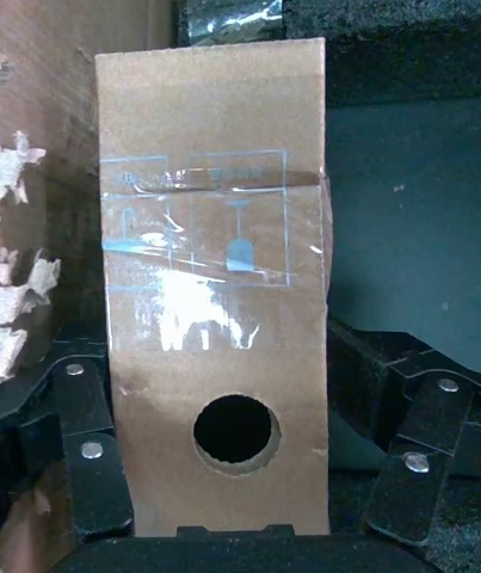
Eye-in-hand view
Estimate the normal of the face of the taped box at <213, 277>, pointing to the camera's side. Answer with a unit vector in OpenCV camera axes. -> x=0.03, y=0.03, z=-1.00
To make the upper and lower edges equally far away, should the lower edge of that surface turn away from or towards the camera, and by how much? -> 0°
